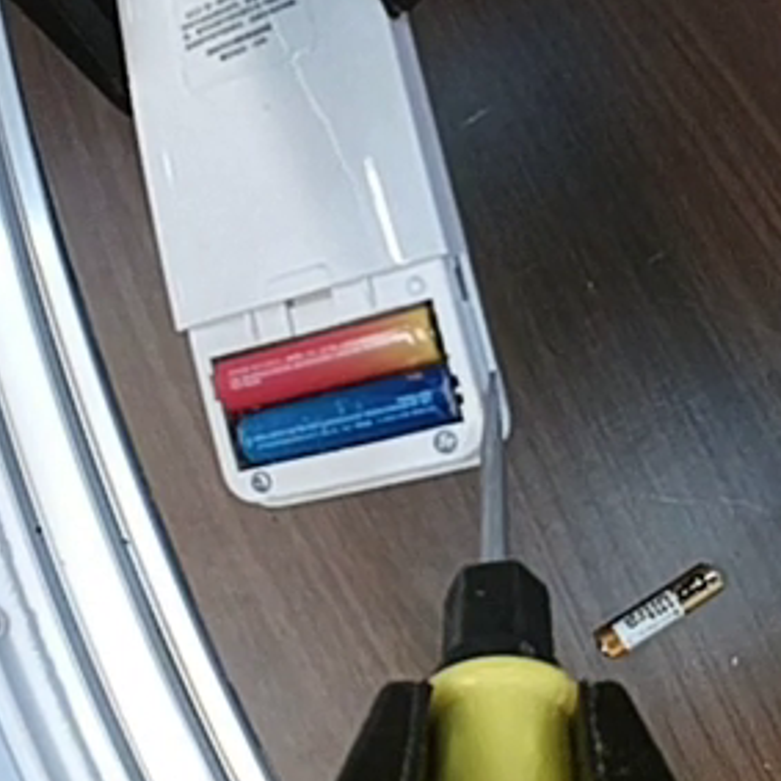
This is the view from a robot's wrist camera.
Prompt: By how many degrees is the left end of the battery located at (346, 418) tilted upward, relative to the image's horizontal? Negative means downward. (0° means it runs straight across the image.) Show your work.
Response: Ends: left (236, 444); right (456, 391)
Result: -14

